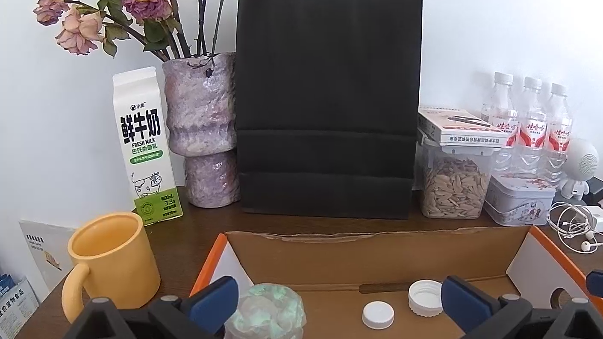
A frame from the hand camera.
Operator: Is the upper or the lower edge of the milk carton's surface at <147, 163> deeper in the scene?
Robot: the lower edge
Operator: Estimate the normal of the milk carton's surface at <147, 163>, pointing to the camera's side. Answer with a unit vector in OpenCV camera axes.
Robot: [0.47, 0.27, -0.84]
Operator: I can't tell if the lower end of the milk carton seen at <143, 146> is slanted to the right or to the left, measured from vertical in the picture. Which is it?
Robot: to the right
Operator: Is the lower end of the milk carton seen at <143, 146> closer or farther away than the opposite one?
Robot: farther away
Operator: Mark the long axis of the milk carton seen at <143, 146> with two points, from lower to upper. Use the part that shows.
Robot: <162, 221> and <131, 70>
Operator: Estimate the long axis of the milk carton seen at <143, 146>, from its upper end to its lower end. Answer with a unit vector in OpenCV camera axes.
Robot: [0.09, 0.94, 0.32]
